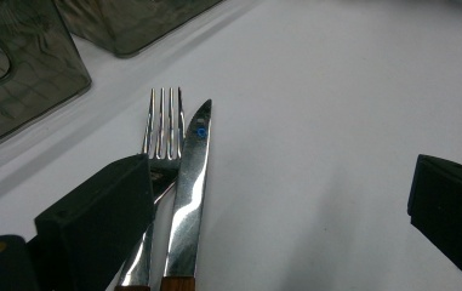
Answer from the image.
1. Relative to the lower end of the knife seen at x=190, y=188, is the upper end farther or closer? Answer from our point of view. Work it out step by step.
Ends: upper x=202, y=98; lower x=177, y=290
Axis, lower to upper (right, down, forward): [0.03, -0.79, 0.61]
Result: farther
